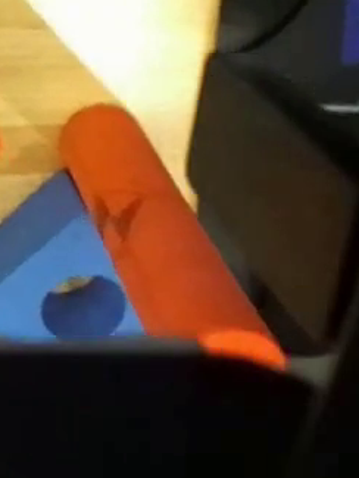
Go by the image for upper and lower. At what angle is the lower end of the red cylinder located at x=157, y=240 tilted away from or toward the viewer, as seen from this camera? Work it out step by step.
Ends: lower x=246, y=384; upper x=77, y=111
Axis, upper to lower (right, down, forward): (0.33, 0.56, -0.77)
Result: Toward by 51°.
